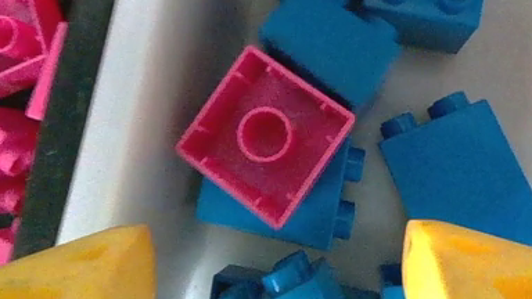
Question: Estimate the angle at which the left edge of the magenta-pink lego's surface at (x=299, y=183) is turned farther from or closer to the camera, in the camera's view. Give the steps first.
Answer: Normal (right, down, forward): x=-0.19, y=0.03, z=-0.98
Result: farther from the camera by 7 degrees

